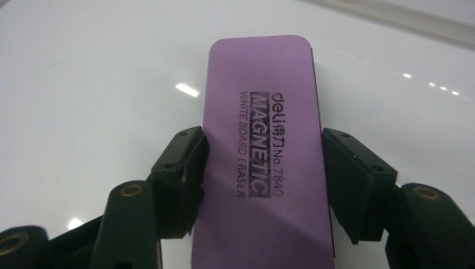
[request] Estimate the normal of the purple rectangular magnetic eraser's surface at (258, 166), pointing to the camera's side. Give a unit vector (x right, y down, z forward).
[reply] [-0.10, -0.33, -0.94]
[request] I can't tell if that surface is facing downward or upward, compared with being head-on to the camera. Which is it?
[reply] upward
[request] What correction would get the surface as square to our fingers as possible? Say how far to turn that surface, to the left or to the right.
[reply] turn it 8 degrees to the right
